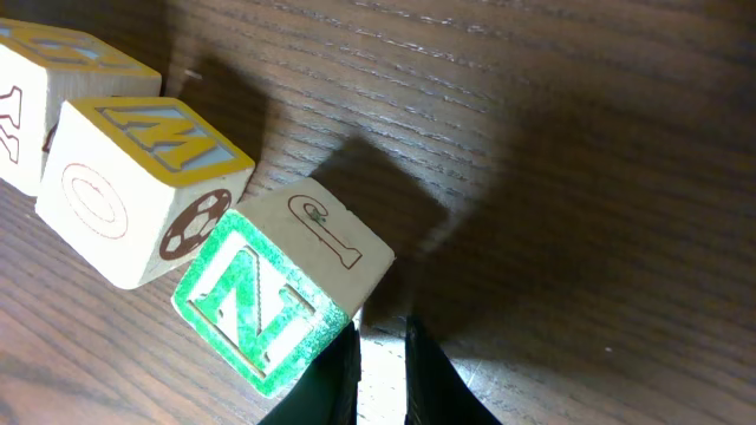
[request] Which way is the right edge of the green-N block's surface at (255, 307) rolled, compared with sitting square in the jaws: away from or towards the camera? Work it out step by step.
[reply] Normal (right, down, forward): x=-0.33, y=0.20, z=-0.92
Line between the fingertips: x=1.00, y=0.01, z=0.00
Result: Towards.
